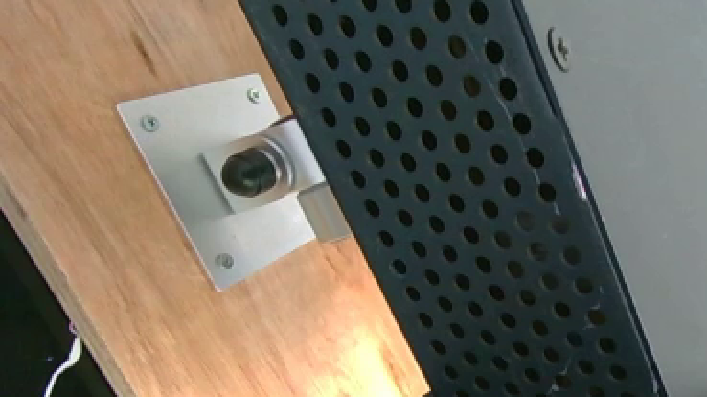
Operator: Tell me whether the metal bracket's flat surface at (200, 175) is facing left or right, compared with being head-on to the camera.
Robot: Right.
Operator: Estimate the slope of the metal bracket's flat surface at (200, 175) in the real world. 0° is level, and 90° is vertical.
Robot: 2°.
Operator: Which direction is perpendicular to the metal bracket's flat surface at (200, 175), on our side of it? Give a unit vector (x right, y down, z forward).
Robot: x=0.74, y=-0.28, z=-0.62
